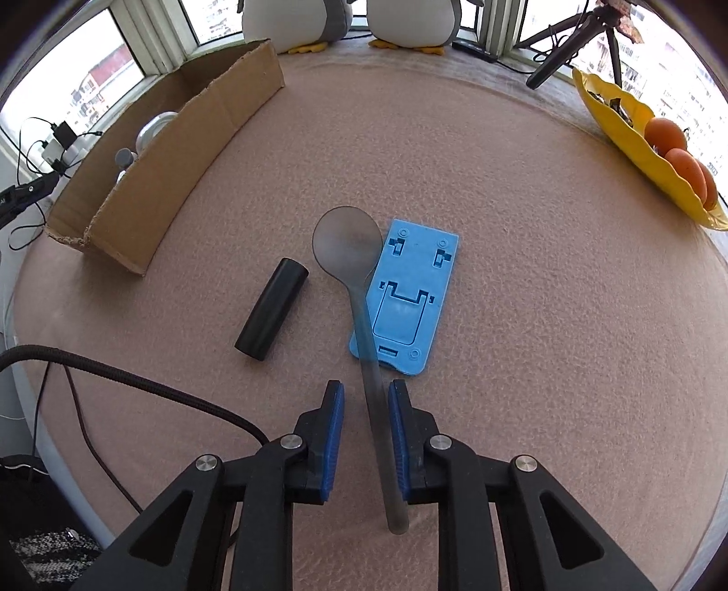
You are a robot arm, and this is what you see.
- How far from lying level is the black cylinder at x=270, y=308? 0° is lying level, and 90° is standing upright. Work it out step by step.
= Ends: lower x=248, y=356; upper x=294, y=260
Axis, upper to lower (right, down, forward): [-0.38, 0.88, -0.30]
Up: [-0.07, -0.36, -0.93]
Result: 1 degree.
